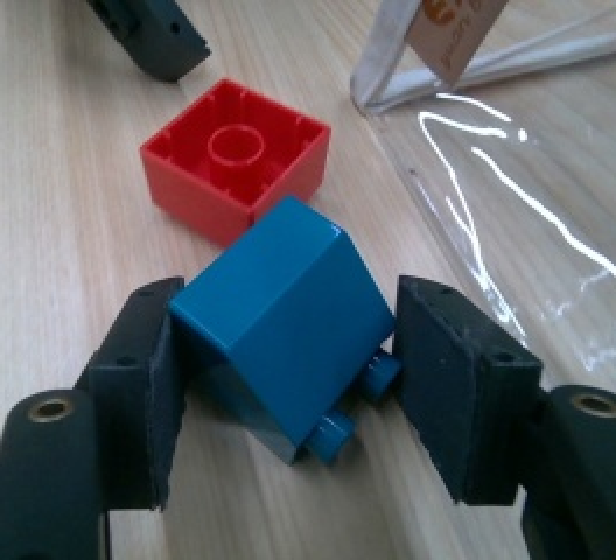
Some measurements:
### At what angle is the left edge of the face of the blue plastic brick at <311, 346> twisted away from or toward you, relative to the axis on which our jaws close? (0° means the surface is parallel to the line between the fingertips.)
34 degrees toward

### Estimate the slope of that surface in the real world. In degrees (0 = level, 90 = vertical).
46 degrees

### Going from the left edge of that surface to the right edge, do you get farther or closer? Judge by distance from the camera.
farther

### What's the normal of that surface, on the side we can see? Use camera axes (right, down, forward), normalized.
(0.65, 0.02, -0.76)

